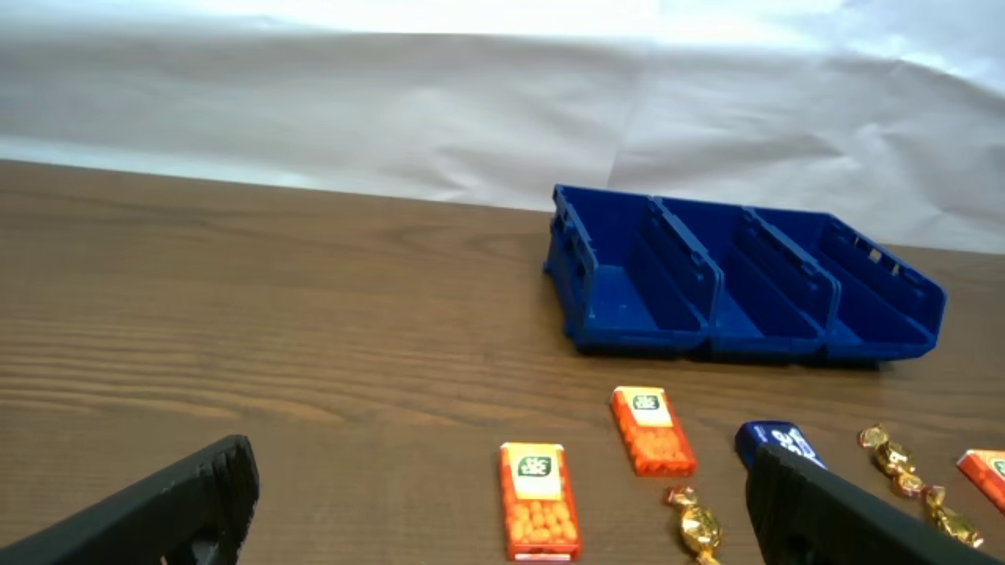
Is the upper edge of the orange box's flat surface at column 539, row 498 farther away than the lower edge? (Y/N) Y
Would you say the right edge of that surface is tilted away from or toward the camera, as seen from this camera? away
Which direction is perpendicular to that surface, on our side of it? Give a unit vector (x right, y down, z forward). [0.12, -0.85, -0.52]
